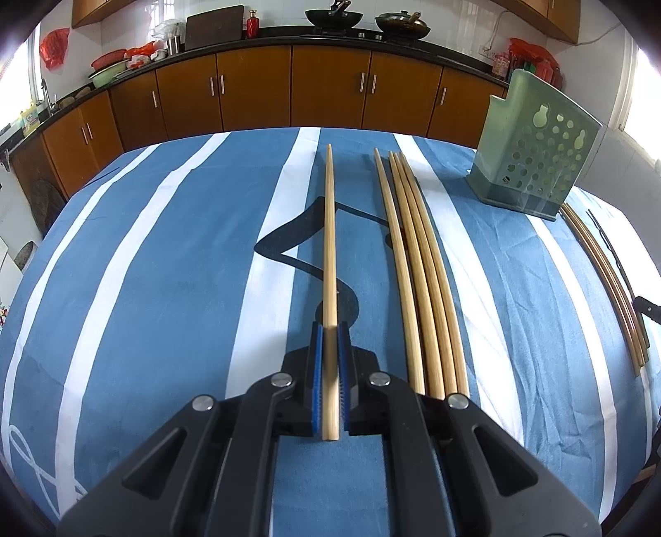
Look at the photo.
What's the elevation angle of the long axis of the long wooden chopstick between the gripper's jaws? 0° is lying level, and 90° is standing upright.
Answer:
1°
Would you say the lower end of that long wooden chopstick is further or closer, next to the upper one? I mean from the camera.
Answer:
Closer
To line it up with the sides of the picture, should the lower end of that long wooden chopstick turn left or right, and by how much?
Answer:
0°
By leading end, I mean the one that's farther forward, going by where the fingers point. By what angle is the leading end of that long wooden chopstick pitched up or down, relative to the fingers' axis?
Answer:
37° up
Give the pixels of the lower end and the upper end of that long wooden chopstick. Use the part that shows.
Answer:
x=330, y=440 and x=329, y=144
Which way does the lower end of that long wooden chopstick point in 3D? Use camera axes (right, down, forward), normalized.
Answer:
[0.00, 0.79, -0.61]
